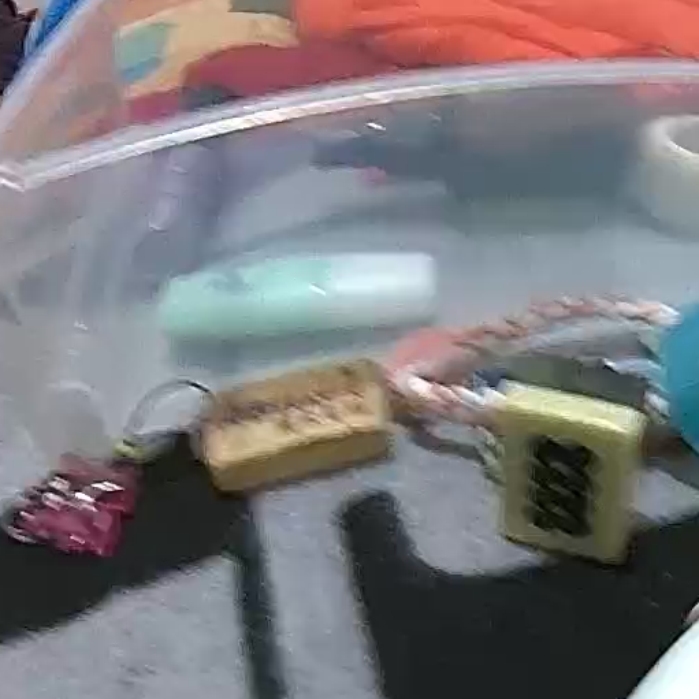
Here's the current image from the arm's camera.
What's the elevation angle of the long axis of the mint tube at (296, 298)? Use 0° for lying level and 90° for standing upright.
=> 10 deg
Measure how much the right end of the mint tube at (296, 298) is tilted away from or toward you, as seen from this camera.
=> away by 6 deg
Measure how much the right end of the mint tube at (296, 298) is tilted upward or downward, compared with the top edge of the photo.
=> up by 4 deg
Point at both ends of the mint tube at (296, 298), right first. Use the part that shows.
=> (435, 291) and (158, 312)
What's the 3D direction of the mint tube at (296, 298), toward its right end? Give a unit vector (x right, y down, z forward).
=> (0.99, -0.05, 0.16)
